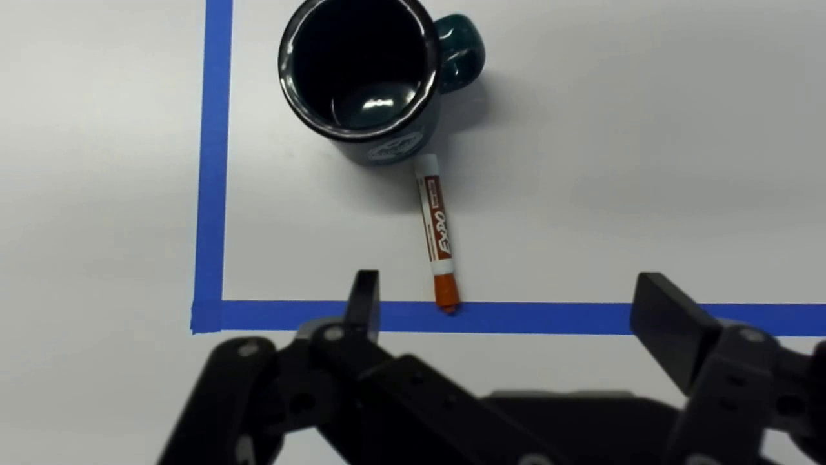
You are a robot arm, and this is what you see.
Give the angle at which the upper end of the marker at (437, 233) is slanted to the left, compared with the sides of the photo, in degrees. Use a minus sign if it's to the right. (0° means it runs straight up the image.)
8

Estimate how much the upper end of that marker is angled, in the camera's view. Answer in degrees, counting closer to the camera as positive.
-7

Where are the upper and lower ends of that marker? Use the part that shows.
(425, 153) and (448, 313)

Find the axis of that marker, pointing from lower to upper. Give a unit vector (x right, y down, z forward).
(-0.13, -0.98, 0.14)

